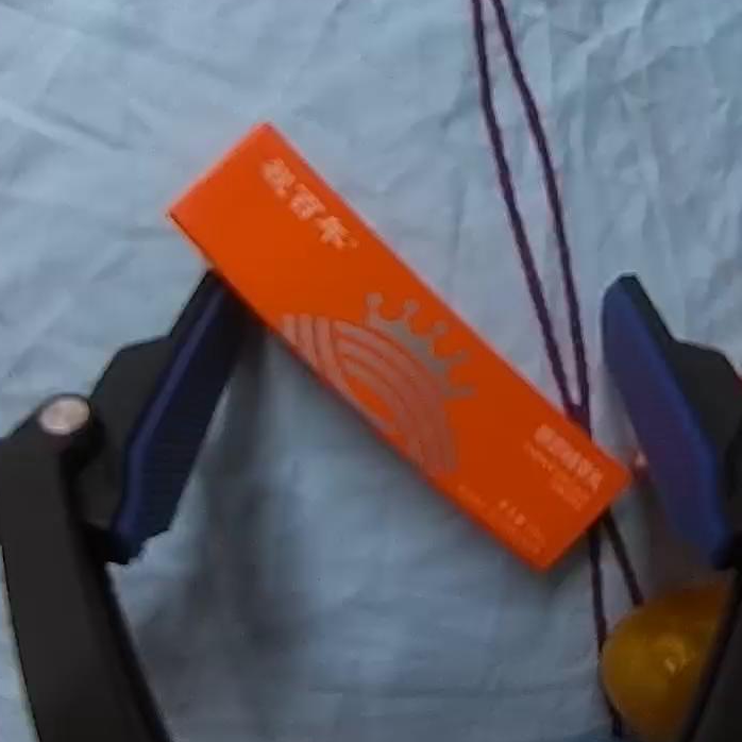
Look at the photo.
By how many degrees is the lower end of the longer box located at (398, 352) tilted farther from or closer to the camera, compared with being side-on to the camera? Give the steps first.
Ends: lower (585, 532); upper (223, 156)
Axis, upper to lower (right, down, forward): [0.68, 0.73, 0.04]
Result: Farther from the camera by 3 degrees
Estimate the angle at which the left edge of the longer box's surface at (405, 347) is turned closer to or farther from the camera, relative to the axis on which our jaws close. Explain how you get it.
Normal (right, down, forward): [0.03, 0.03, -1.00]
Line between the fingertips: [1.00, 0.01, -0.06]
Result: Closer to the camera by 5 degrees
